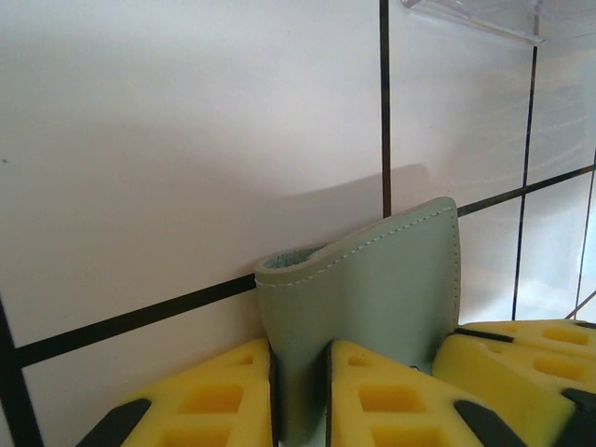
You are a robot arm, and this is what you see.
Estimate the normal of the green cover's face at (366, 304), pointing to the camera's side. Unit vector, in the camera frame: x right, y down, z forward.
x=0.58, y=0.15, z=-0.80
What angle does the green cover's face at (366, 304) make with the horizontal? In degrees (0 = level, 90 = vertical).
1 degree
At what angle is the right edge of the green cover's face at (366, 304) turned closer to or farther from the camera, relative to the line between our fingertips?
36 degrees farther
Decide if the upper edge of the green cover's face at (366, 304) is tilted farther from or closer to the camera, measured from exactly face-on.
Closer
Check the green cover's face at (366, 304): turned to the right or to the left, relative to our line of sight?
Right
